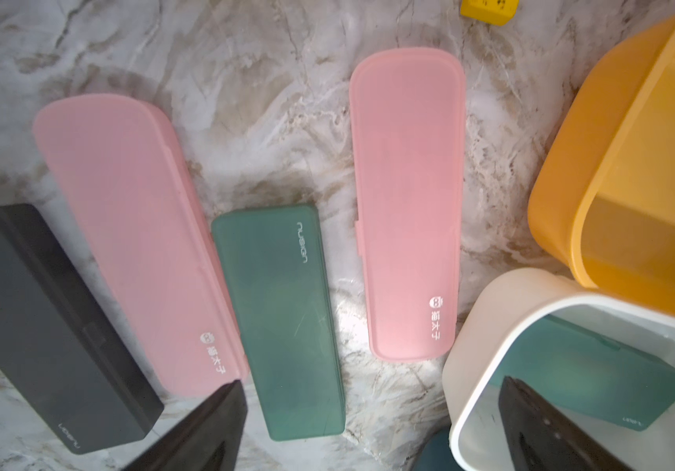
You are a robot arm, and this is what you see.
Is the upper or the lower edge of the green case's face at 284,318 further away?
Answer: The lower edge
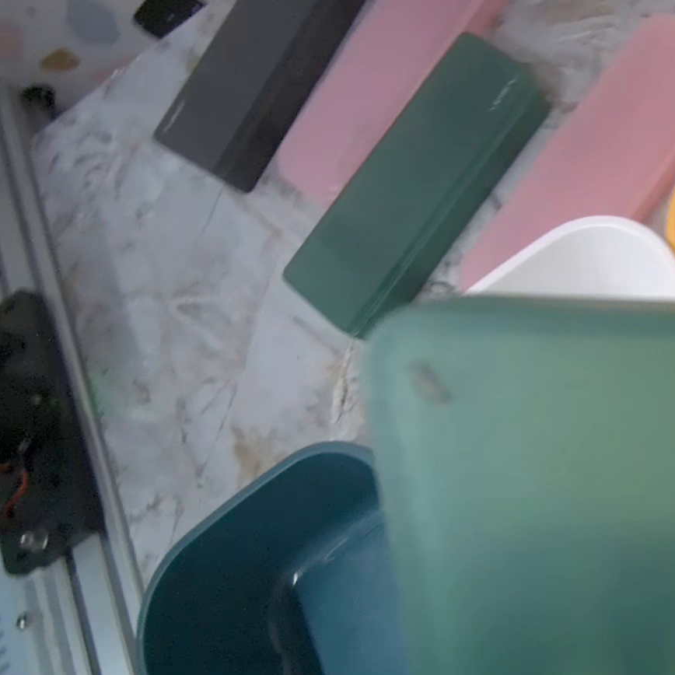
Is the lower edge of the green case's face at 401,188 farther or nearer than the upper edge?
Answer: Nearer
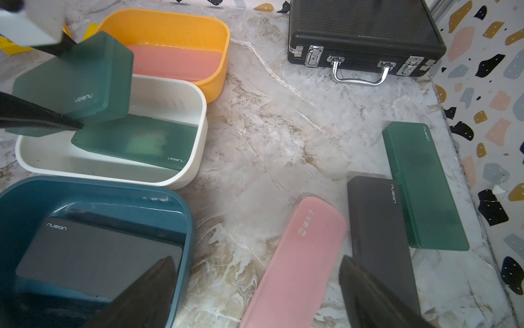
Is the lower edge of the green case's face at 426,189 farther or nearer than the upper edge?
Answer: Nearer
